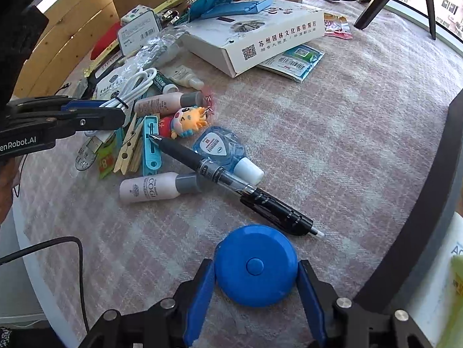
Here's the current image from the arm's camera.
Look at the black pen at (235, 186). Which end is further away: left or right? Left.
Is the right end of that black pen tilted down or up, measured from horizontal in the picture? Down.
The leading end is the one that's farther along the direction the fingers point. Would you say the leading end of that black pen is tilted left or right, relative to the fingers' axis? Left.
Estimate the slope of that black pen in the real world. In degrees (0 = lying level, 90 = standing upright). 6 deg.
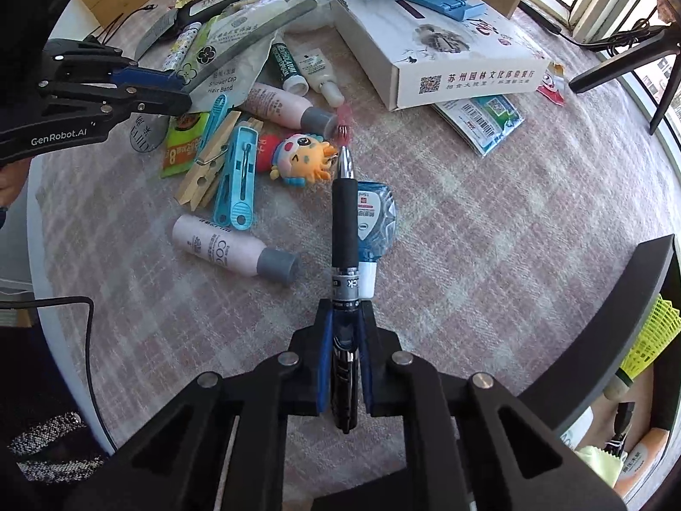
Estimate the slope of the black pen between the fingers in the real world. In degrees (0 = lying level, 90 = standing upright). 7 deg.
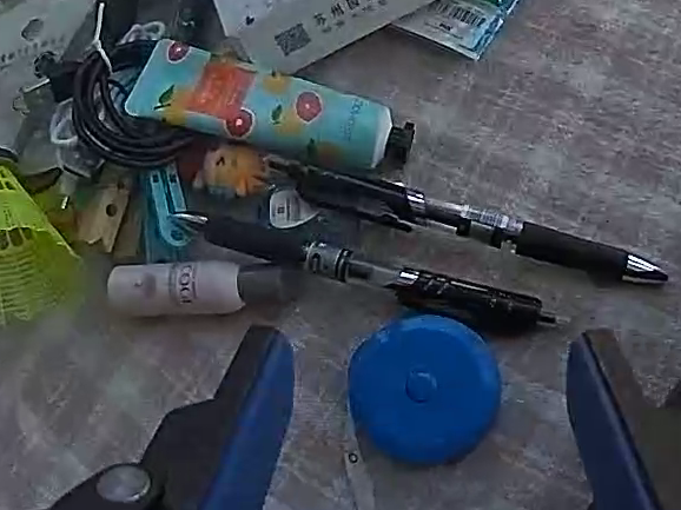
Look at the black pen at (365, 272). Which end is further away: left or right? Left.
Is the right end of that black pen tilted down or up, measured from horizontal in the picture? Down.
